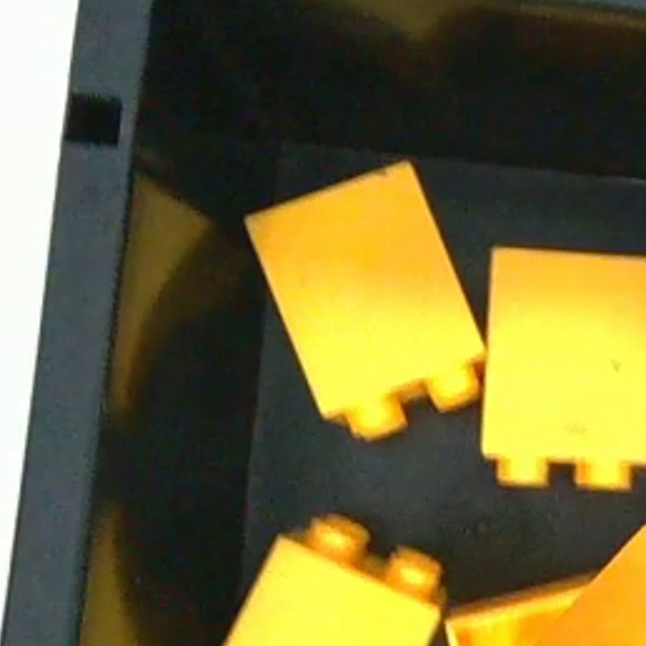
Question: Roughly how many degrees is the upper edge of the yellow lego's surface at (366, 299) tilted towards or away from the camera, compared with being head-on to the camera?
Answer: Away by 10 degrees

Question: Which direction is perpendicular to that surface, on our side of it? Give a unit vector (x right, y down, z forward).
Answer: (-0.16, -0.14, -0.98)

